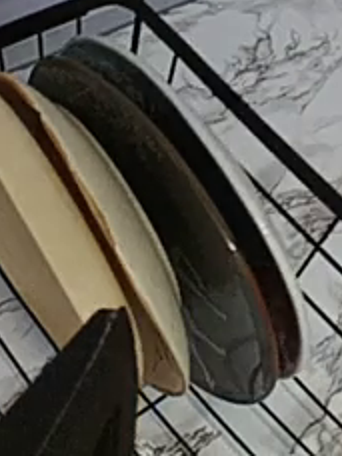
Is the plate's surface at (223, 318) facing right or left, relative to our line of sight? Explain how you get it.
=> Normal (right, down, forward): (-0.62, 0.57, -0.53)
Result: left
